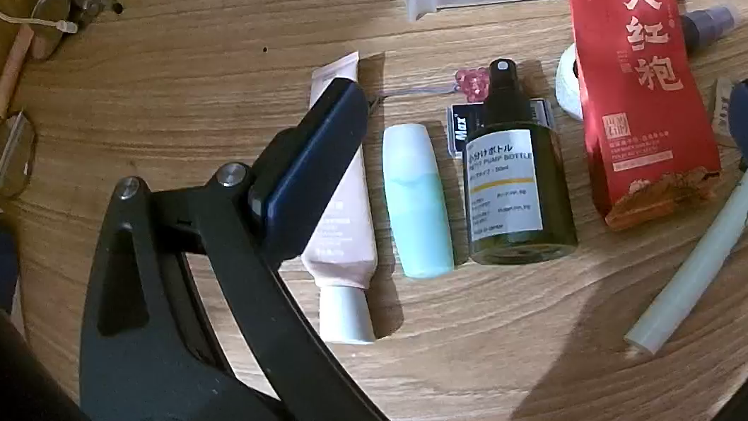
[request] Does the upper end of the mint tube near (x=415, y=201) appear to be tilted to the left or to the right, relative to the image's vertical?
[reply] Left
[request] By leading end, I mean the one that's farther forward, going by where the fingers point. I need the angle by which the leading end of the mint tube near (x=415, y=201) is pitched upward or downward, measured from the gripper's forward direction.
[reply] Up by 27 degrees
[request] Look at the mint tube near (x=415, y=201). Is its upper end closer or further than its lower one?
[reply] Further
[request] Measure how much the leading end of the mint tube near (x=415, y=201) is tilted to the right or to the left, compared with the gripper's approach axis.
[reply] Left by 17 degrees
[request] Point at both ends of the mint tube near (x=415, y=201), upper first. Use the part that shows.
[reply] (x=406, y=123) and (x=429, y=278)
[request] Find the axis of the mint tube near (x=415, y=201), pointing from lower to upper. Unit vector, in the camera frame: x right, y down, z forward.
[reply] (-0.05, -0.96, 0.29)
